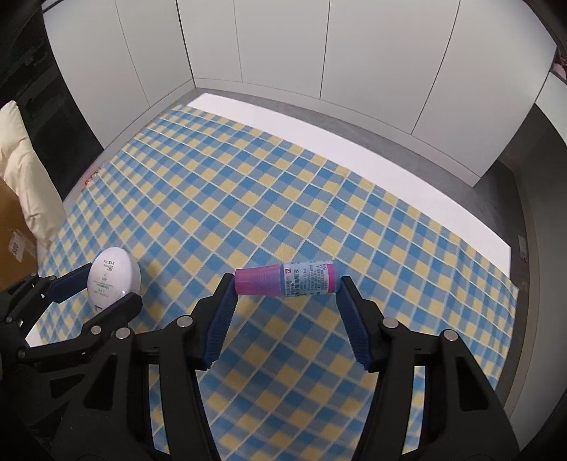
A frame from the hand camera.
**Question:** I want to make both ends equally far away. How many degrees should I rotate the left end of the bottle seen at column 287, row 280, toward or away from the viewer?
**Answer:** turn it toward the viewer by 5°

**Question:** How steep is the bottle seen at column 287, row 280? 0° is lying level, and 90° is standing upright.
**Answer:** 6°

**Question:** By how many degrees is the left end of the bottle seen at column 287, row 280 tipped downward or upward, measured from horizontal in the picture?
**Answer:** downward by 5°

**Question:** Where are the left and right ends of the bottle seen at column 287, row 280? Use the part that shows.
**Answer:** column 234, row 283 and column 339, row 275

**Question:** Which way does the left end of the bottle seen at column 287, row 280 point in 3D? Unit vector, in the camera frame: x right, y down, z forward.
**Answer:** (-0.99, 0.10, 0.08)

